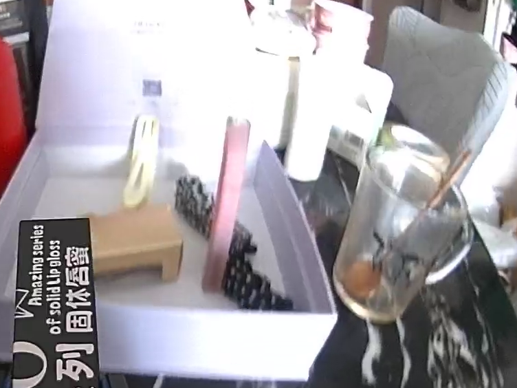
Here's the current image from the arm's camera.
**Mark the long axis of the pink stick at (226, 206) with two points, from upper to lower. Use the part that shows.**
(239, 119) and (209, 292)

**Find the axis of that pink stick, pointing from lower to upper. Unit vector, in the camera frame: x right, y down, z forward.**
(0.20, -0.83, -0.52)

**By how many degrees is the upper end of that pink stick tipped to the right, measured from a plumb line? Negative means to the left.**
0

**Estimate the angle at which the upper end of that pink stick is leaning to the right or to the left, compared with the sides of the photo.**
10 degrees to the right

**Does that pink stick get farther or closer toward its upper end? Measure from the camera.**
closer

